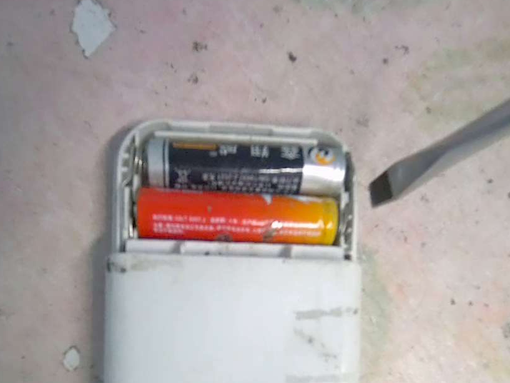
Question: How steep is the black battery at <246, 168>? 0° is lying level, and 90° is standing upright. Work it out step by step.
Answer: Ends: right <353, 172>; left <141, 163>
Axis, left to right (right, down, forward): [0.99, 0.04, 0.12]
Up: [0.16, -0.32, -0.93]
Result: 2°

